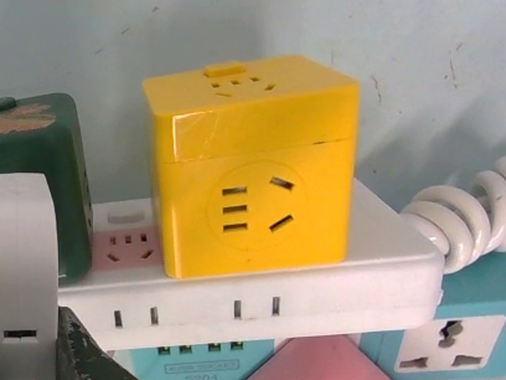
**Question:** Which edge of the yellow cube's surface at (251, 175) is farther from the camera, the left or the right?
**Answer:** Right

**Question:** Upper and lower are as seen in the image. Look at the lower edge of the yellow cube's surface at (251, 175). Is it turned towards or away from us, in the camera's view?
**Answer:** Away

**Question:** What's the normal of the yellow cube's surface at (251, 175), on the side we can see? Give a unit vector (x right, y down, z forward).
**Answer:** (0.25, 0.35, -0.90)

